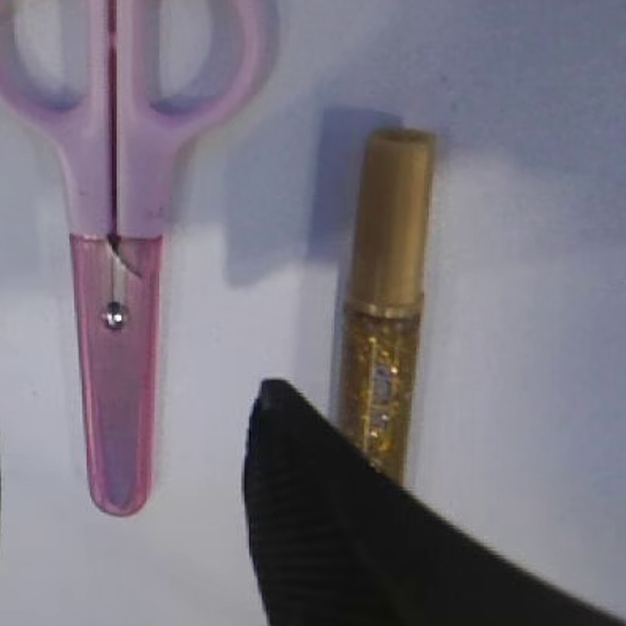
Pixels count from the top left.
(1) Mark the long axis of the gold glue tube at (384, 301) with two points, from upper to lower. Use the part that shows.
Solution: (399, 128) and (370, 478)
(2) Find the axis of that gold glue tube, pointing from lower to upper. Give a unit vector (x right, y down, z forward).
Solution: [0.05, -0.89, -0.45]
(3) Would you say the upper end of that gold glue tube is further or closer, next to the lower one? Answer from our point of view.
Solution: closer
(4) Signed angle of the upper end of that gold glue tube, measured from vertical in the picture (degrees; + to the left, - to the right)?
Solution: -5
